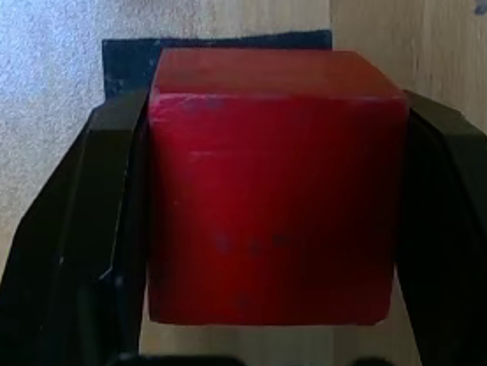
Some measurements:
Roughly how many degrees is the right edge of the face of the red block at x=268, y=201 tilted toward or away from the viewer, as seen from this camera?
6 degrees away from the viewer
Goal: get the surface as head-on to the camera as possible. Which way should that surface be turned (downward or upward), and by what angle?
turn it 23 degrees upward
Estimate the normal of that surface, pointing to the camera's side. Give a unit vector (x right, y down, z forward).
(0.07, 0.37, -0.93)
